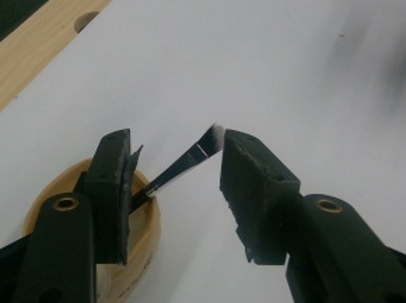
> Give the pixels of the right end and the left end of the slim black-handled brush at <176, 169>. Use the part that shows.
<225, 131> and <127, 207>
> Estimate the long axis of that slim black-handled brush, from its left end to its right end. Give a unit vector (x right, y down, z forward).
x=0.75, y=-0.59, z=-0.31
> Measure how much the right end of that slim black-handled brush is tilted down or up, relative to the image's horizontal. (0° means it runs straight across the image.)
38 degrees up
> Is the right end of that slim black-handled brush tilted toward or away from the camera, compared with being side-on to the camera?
toward the camera
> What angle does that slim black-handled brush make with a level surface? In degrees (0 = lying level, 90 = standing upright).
39 degrees
